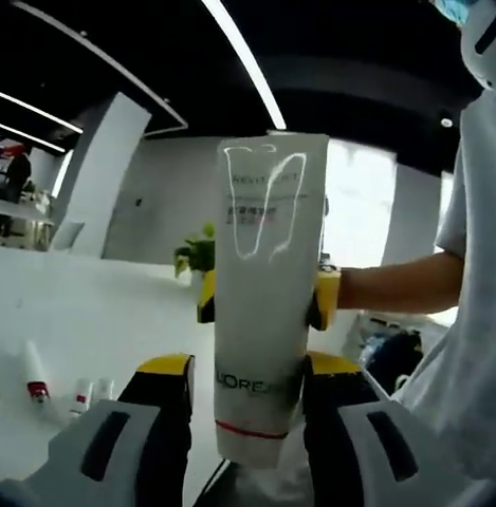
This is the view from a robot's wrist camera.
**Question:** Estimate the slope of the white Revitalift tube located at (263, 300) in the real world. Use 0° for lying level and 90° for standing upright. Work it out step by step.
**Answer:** Ends: lower (246, 465); upper (274, 130)
Axis, upper to lower (right, down, forward): x=-0.08, y=0.99, z=-0.07
Up: x=0.28, y=-0.96, z=-0.02
Result: 77 degrees

